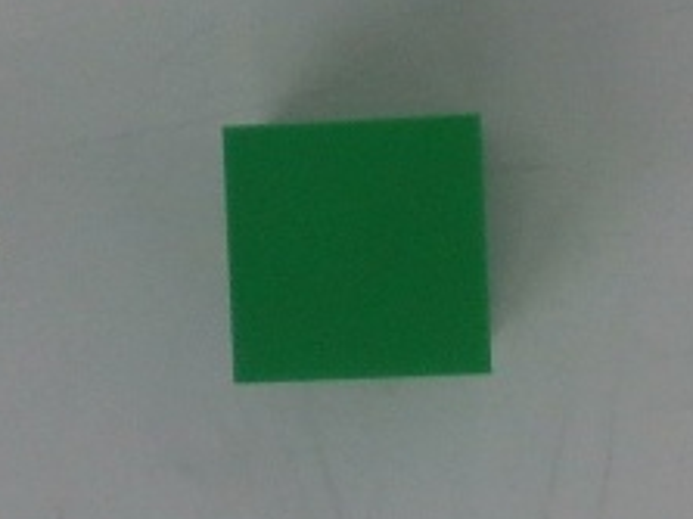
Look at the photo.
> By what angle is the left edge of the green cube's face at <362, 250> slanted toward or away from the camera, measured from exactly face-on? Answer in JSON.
{"direction": "away", "degrees": 3}
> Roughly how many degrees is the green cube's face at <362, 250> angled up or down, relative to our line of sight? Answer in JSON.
{"direction": "down", "degrees": 2}
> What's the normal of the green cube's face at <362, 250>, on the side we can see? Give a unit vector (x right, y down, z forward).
(-0.06, 0.04, -1.00)
